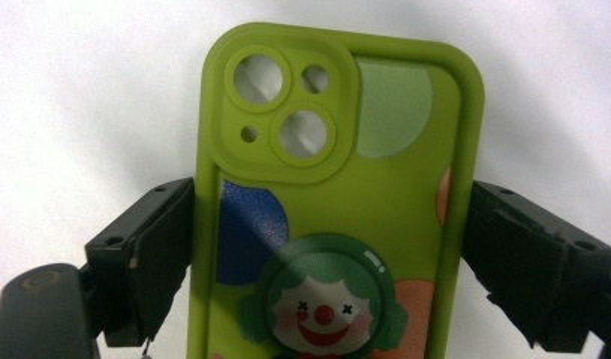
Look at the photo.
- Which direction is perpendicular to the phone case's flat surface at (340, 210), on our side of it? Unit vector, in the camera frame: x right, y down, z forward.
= x=0.08, y=0.14, z=-0.99
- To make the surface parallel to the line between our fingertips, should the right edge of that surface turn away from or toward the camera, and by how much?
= Turn it toward the camera by 2 deg
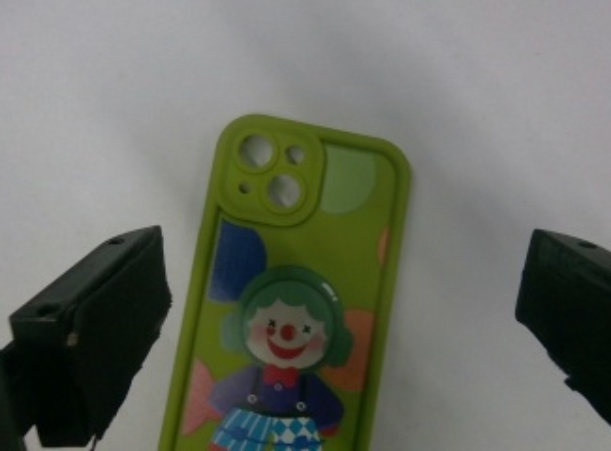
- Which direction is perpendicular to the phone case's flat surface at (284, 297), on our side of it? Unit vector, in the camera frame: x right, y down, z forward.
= x=0.09, y=-0.05, z=-0.99
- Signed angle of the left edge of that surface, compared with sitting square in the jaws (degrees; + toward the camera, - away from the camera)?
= 4
